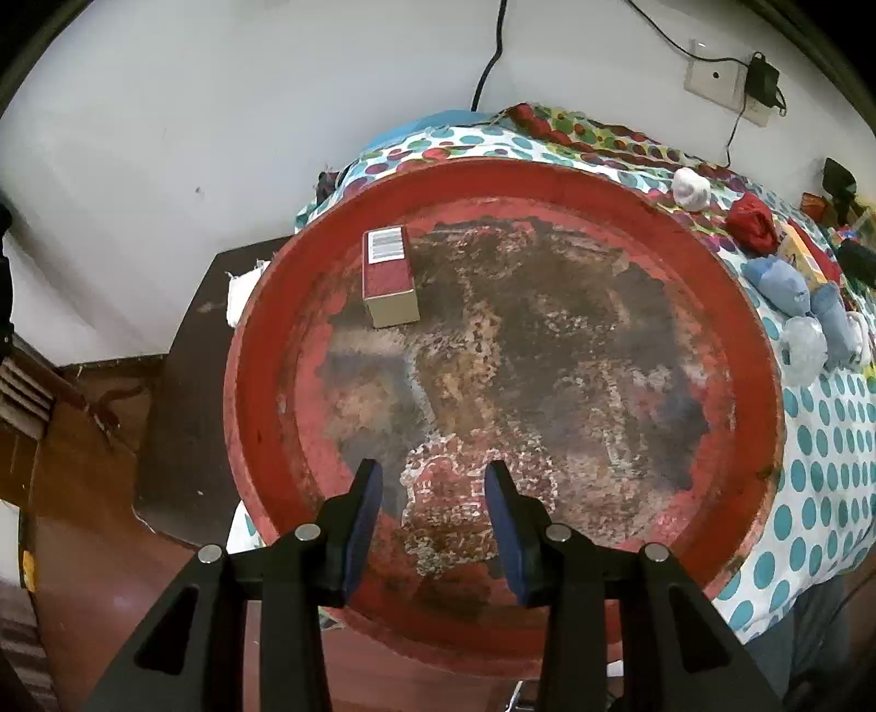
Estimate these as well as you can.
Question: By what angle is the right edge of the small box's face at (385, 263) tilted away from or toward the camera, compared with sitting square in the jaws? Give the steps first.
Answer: Normal (right, down, forward): [-0.04, -0.50, -0.86]
Line between the fingertips: [1.00, 0.01, 0.03]
Result: Toward the camera by 4 deg.

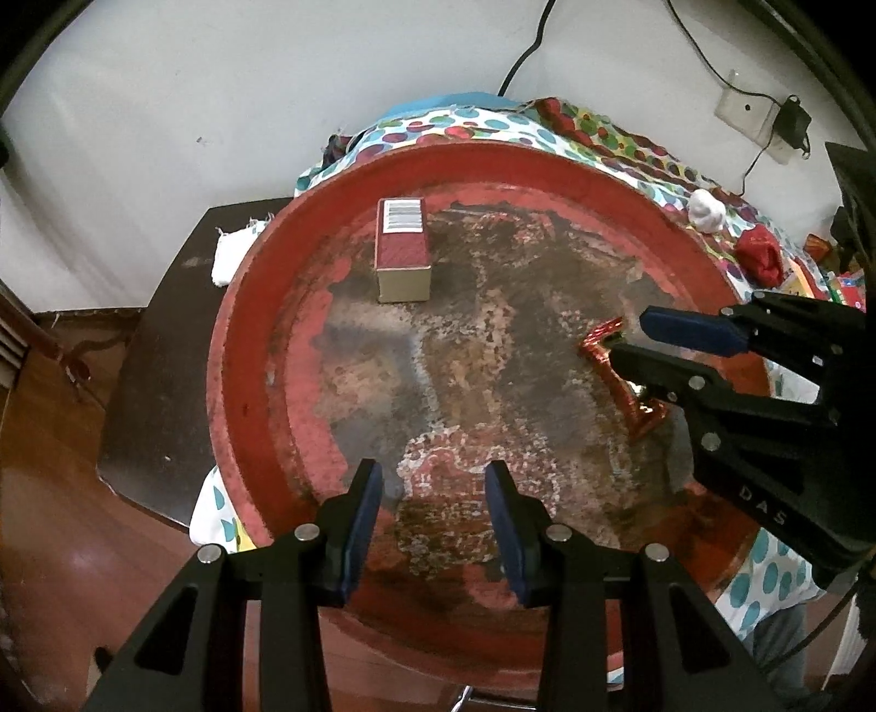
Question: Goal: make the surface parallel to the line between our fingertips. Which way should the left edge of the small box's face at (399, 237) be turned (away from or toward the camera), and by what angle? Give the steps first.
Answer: Normal (right, down, forward): [0.08, -0.45, -0.89]
Line between the fingertips: [1.00, 0.01, 0.03]
Result: Turn it away from the camera by 3 deg.

